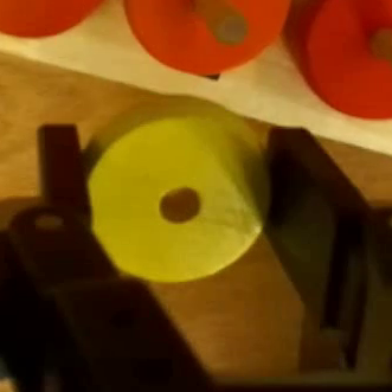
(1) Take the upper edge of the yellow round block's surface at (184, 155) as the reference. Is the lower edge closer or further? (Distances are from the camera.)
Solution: further
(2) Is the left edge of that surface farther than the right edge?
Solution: nope
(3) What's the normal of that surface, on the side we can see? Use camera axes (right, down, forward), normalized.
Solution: x=0.17, y=0.42, z=-0.89
